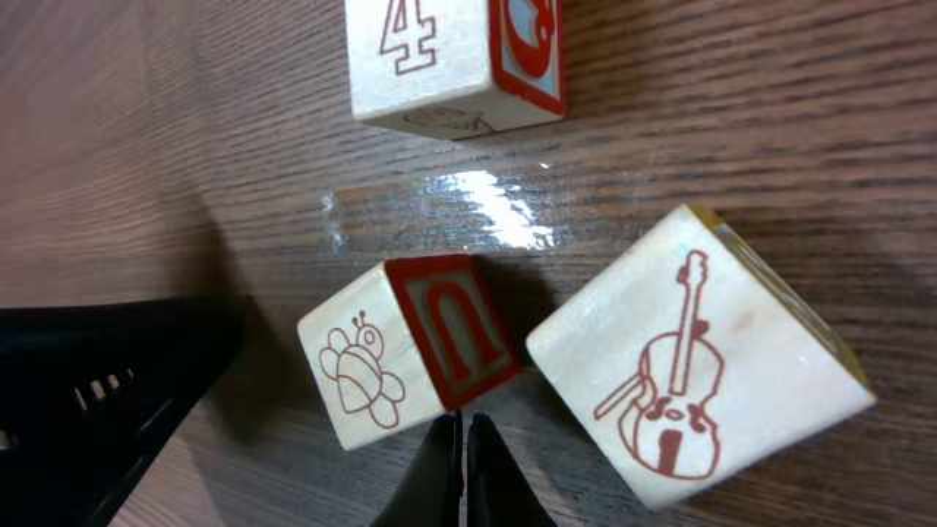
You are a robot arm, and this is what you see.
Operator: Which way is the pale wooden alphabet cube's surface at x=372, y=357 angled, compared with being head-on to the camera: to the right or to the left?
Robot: to the left
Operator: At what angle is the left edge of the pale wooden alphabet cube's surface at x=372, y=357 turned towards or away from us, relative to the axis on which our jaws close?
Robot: 33 degrees away from us
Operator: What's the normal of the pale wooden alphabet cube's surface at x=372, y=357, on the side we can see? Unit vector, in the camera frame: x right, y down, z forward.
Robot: [-0.54, 0.09, -0.84]
